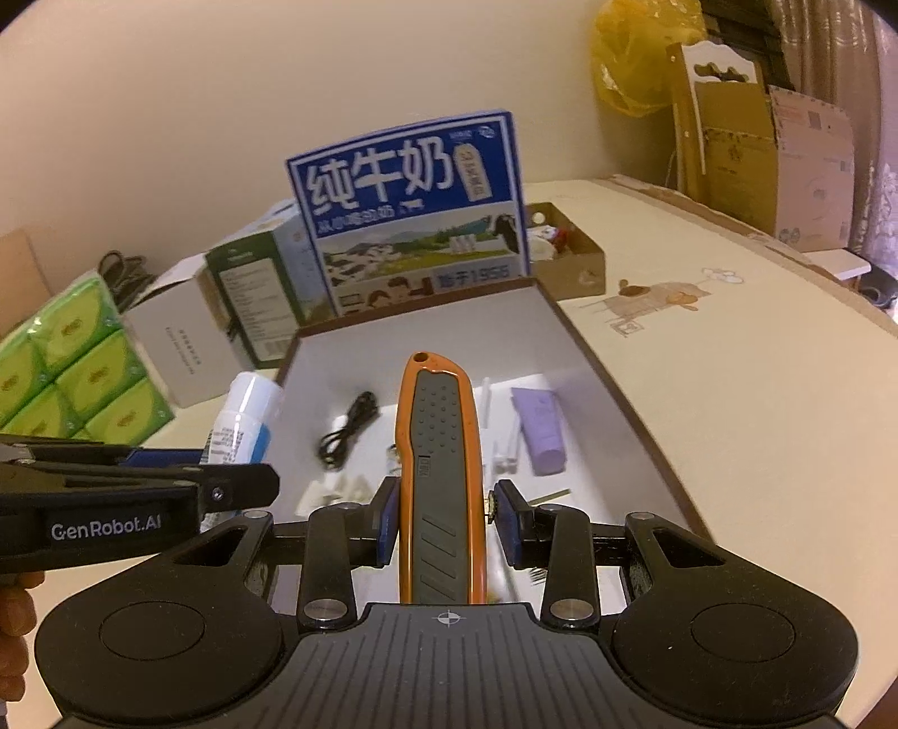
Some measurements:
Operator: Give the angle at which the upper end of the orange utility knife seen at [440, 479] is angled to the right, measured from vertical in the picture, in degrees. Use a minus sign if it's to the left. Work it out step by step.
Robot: Ends: upper [434, 351]; lower [447, 605]
Result: -3
